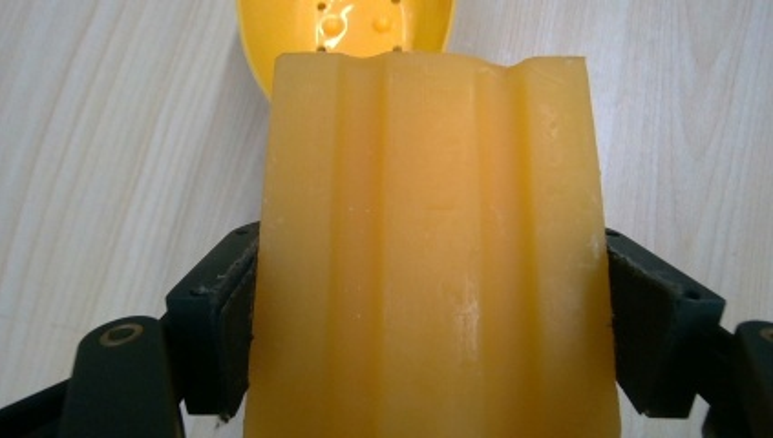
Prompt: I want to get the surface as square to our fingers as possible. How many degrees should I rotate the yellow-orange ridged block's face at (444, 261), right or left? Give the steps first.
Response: Normal (right, down, forward): [-0.01, -0.17, -0.99]
Fingers: [0.00, -0.30, 0.95]
Result: 0°.

